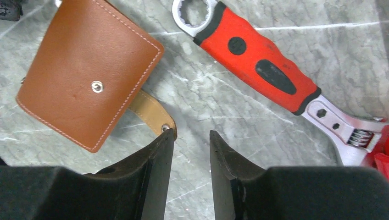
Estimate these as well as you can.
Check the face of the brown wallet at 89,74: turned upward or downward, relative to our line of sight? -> downward
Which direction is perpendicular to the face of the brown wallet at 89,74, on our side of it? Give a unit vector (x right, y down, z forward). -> (0.00, 0.32, -0.95)
